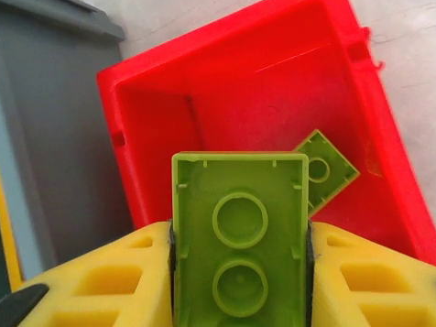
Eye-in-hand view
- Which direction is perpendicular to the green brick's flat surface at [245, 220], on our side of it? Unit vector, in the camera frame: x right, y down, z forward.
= x=-0.09, y=0.09, z=-0.99
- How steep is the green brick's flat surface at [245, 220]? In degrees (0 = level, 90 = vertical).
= 15 deg
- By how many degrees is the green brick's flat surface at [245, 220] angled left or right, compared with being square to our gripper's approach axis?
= 2 deg left
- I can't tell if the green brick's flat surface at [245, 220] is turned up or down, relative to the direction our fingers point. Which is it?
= Up
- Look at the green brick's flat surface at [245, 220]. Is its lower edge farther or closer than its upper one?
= Farther
